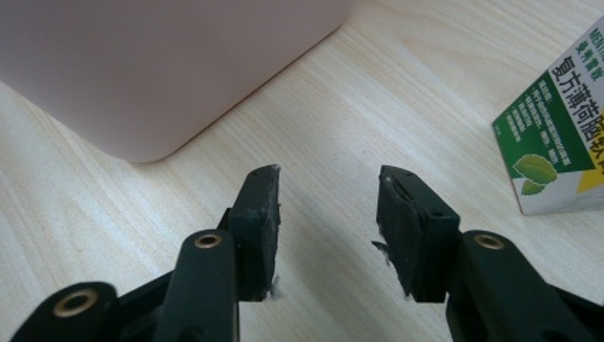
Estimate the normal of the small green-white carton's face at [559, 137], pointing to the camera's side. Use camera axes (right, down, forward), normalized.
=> [-1.00, 0.07, -0.05]
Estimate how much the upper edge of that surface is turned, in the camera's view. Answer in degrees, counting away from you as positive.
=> -3
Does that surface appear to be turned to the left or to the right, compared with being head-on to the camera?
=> left
